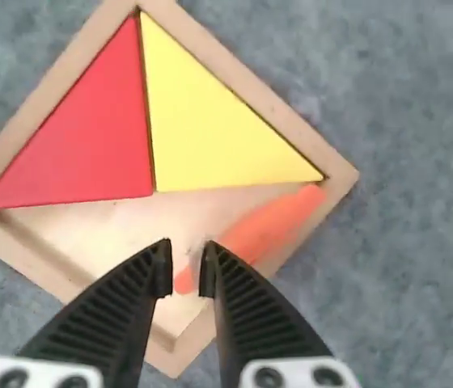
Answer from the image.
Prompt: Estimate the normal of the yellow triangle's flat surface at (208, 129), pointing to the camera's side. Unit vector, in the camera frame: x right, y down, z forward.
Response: [0.14, 0.17, -0.97]

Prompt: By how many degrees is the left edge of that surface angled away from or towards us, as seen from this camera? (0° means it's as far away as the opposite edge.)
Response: 5° towards

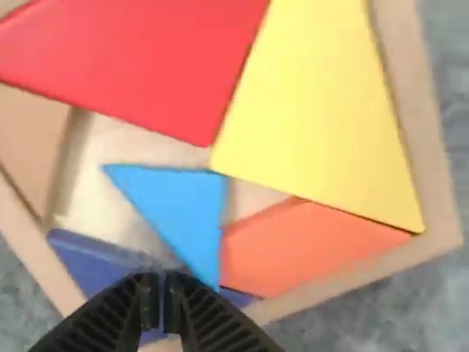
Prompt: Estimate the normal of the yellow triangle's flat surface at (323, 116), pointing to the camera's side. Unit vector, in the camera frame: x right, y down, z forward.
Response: [0.15, 0.31, -0.94]

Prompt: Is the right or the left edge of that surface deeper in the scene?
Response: right

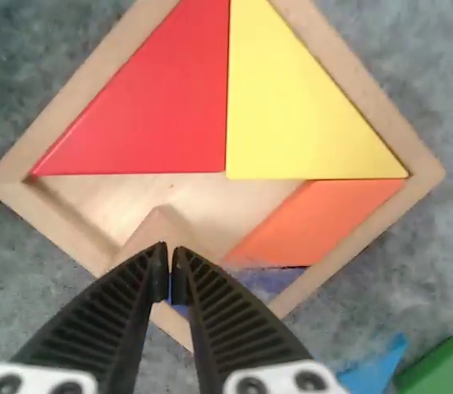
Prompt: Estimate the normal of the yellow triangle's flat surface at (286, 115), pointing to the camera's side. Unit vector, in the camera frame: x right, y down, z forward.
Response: [0.14, 0.29, -0.95]

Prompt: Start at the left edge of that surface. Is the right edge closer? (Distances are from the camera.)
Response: no

